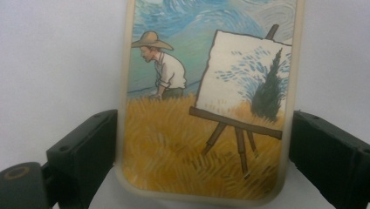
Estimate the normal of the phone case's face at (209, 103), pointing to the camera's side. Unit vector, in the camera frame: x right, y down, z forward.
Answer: x=-0.01, y=0.04, z=-1.00
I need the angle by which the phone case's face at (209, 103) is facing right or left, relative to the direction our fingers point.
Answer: left by 1°
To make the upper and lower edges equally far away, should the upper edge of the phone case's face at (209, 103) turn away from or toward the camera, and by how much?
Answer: turn it away from the camera by 2°
